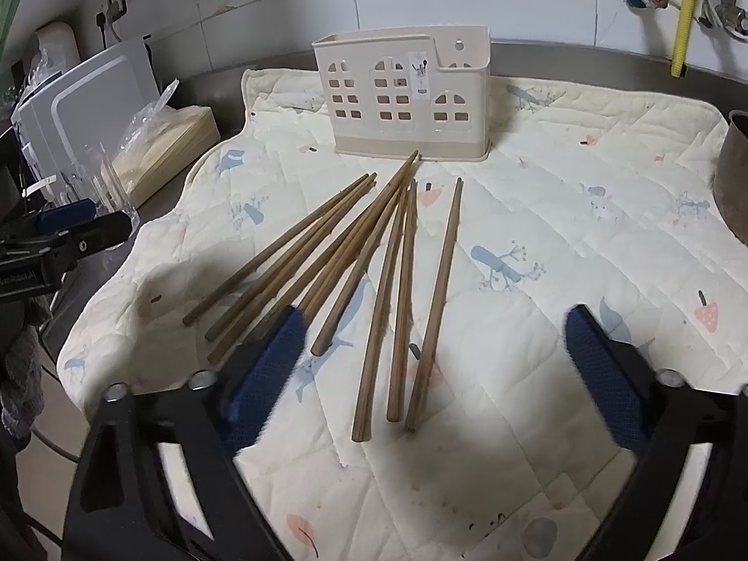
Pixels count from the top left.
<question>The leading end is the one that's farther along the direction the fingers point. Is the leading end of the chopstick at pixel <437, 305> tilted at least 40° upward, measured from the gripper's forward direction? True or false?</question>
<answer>False.</answer>
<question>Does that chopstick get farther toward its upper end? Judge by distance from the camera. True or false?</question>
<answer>True.</answer>
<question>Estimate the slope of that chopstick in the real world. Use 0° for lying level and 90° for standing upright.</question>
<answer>1°.</answer>
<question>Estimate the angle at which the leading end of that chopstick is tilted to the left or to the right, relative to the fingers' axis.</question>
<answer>Right by 11°.</answer>
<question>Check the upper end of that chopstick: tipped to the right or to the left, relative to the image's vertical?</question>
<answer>Right.</answer>
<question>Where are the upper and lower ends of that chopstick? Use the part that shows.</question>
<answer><461, 178> and <411, 431></answer>
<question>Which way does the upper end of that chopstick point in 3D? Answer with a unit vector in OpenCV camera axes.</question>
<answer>(0.28, -0.76, 0.58)</answer>
